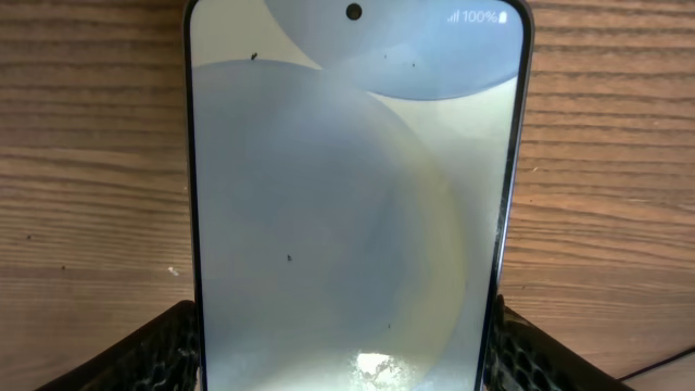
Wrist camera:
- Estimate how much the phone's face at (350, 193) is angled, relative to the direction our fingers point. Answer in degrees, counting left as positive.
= 1
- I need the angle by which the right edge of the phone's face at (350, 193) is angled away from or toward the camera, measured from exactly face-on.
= 1 degree toward
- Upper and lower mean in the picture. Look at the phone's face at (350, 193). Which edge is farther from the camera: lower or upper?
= lower
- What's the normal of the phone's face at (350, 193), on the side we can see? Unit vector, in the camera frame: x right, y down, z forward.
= x=-0.02, y=0.26, z=-0.97
